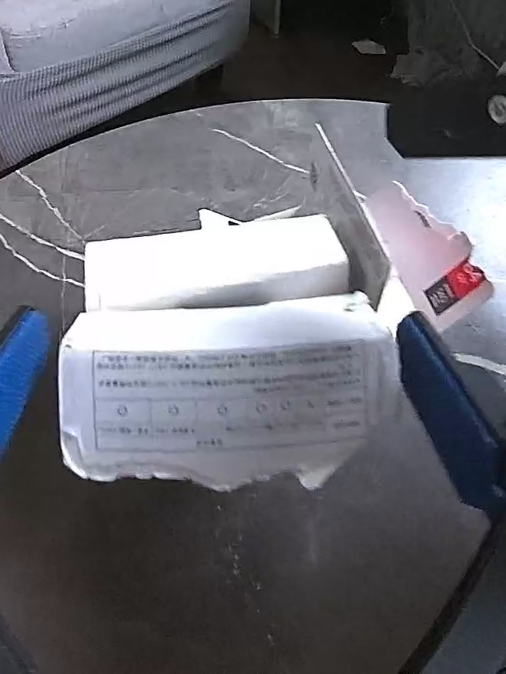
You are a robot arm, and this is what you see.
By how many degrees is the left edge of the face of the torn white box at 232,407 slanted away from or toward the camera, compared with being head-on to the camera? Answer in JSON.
{"direction": "toward", "degrees": 3}
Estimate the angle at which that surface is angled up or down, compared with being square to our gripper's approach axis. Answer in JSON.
{"direction": "up", "degrees": 38}
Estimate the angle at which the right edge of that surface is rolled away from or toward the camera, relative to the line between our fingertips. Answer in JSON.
{"direction": "none", "degrees": 0}
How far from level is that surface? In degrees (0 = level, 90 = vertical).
25 deg
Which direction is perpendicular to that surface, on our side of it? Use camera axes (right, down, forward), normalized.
x=0.09, y=-0.07, z=-0.99
